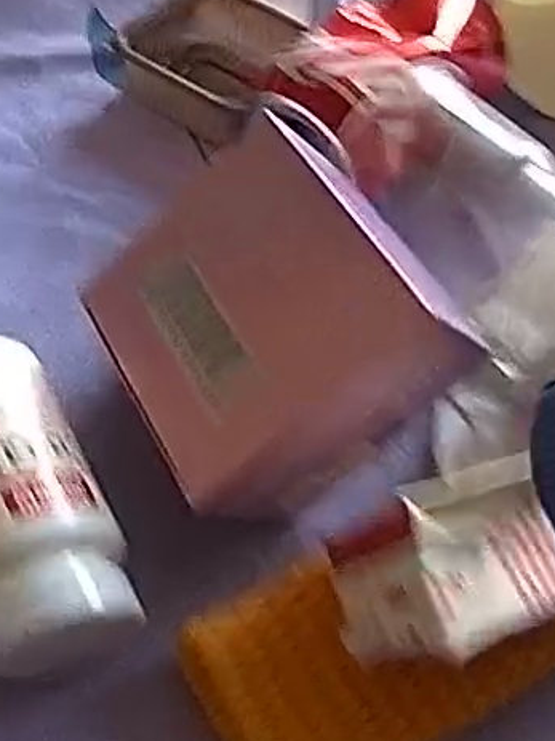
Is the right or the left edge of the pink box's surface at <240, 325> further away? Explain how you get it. Normal (right, down, forward): [-0.45, -0.21, -0.87]
Result: Left.
